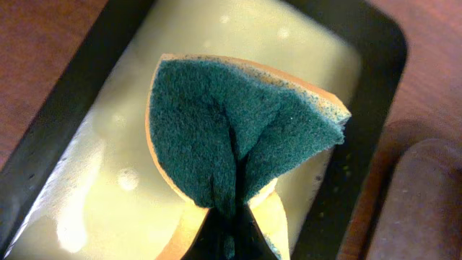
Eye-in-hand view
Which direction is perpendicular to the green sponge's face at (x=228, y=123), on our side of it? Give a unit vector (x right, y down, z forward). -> x=-0.03, y=-0.02, z=-1.00
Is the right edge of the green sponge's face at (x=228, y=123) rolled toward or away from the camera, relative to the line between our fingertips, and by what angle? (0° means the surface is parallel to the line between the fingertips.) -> 2 deg toward
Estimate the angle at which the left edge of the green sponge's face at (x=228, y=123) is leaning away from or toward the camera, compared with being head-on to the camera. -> 3 deg away
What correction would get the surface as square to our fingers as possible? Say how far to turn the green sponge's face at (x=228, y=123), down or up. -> Turn it 27 deg down
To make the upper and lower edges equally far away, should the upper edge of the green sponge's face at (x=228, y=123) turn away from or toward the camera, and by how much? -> Turn it 3 deg toward the camera
